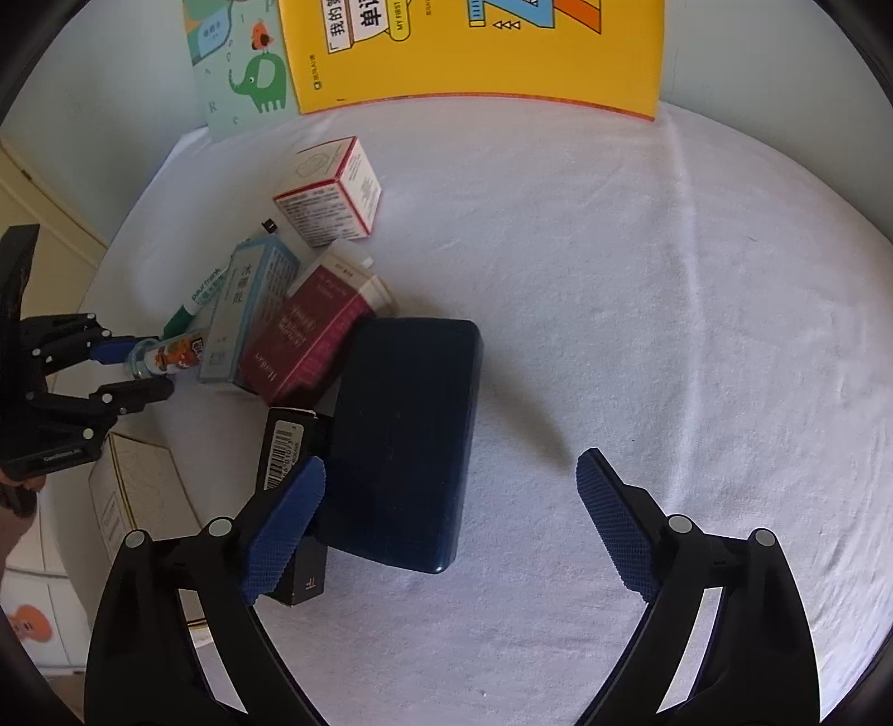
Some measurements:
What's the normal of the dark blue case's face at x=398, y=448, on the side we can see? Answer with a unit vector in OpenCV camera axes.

x=-0.16, y=-0.32, z=-0.93

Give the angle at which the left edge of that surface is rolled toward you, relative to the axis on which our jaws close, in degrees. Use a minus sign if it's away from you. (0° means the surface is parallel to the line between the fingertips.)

-9

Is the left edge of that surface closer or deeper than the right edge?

Deeper.

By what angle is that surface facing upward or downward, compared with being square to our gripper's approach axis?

Upward by 34°.

